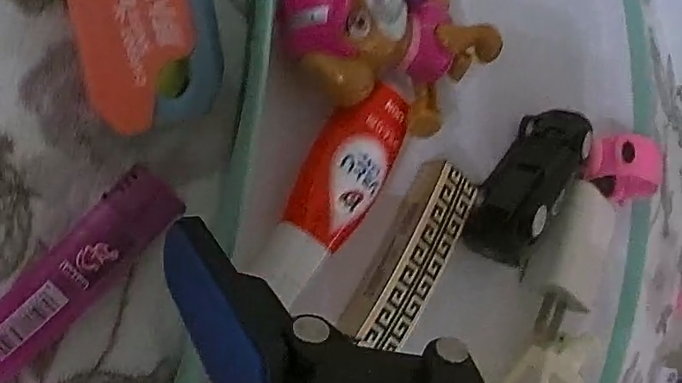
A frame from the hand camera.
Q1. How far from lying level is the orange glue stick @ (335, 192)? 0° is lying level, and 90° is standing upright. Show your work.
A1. Ends: lower (267, 290); upper (393, 88)
Axis, upper to lower (right, down, forward): x=-0.53, y=0.82, z=-0.21
Up: x=0.50, y=-0.02, z=-0.87
Result: 6 degrees.

